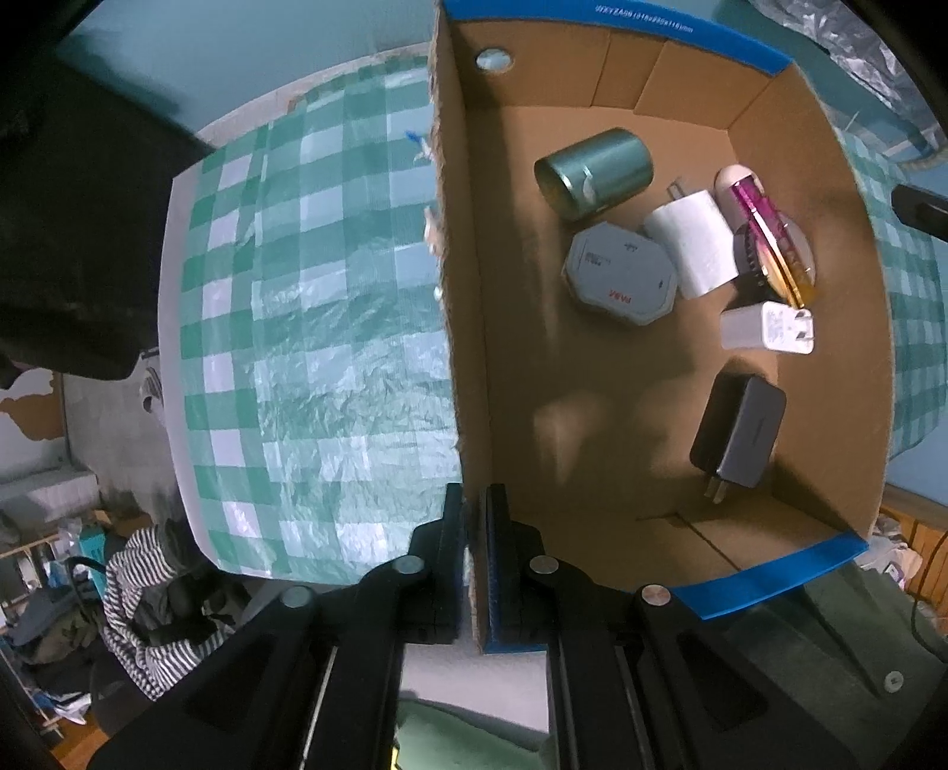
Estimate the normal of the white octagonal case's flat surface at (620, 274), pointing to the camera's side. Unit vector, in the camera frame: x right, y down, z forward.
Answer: x=-0.08, y=0.04, z=-1.00
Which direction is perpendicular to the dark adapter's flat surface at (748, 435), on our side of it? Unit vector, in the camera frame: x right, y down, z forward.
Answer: x=-0.09, y=0.04, z=-0.99
